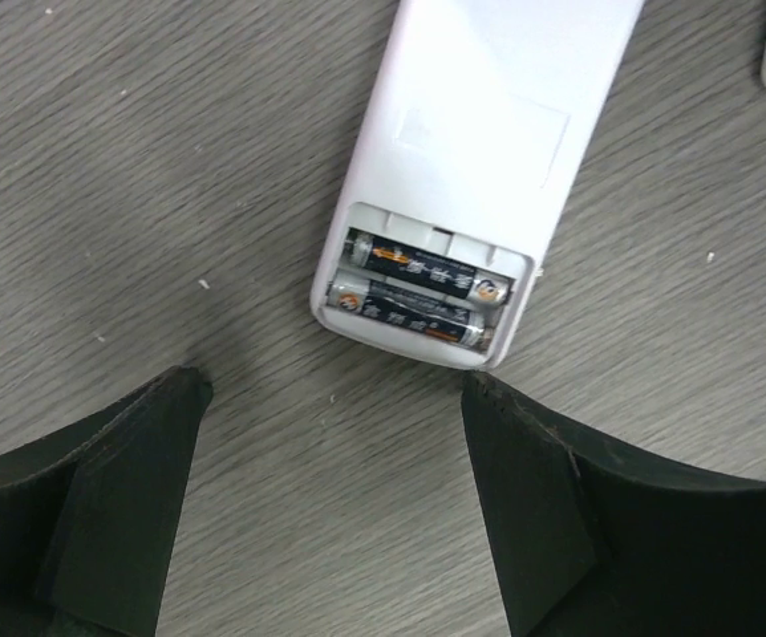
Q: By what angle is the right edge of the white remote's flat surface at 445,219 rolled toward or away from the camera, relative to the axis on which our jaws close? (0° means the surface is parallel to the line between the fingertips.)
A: 4° toward
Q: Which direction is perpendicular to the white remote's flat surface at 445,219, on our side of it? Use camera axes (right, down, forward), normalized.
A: [0.03, 0.23, -0.97]
